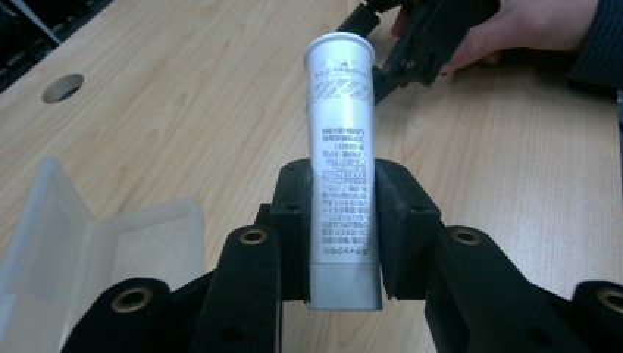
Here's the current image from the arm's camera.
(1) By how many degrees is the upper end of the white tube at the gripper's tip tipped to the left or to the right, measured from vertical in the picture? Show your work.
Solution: Ends: upper (342, 32); lower (343, 309)
Result: 0°
